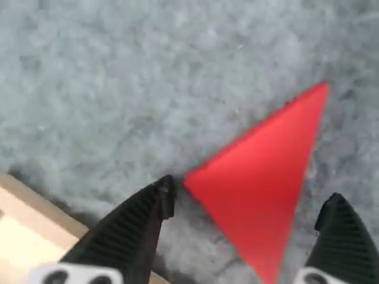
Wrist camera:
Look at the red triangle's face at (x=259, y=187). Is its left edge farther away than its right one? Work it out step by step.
Normal (right, down, forward): (0.07, 0.28, -0.96)
Result: no
